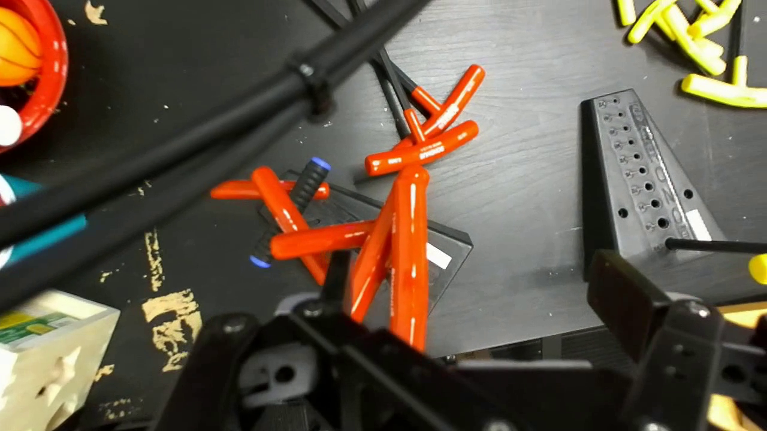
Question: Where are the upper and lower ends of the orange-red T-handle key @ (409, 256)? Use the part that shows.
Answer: (410, 165) and (408, 351)

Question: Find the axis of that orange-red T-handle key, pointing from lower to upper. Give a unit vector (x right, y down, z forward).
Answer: [0.02, -0.99, 0.17]

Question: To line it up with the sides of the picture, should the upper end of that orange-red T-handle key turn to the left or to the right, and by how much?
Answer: Turn it left by 1°

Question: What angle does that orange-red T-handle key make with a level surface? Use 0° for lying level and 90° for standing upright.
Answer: 9°

